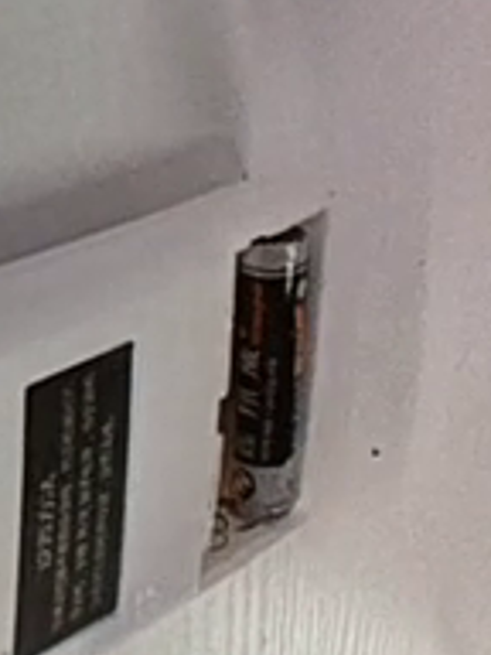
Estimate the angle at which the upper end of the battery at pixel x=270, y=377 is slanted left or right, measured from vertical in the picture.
3 degrees right.
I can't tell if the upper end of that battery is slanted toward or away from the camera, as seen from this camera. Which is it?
Toward the camera.
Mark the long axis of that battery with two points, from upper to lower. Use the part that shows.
x=275, y=230 and x=259, y=524
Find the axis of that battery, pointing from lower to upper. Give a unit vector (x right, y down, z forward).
[0.00, -0.92, -0.39]
